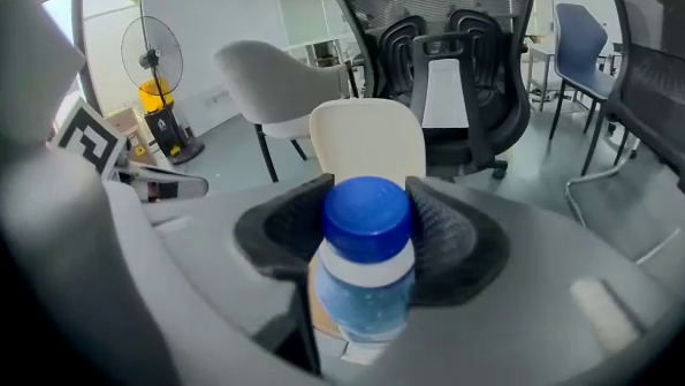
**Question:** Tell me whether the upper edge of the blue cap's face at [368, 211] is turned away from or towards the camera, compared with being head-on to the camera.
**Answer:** Away

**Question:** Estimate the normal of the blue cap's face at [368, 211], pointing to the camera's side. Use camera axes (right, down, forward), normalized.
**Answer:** (-0.13, -0.43, -0.90)

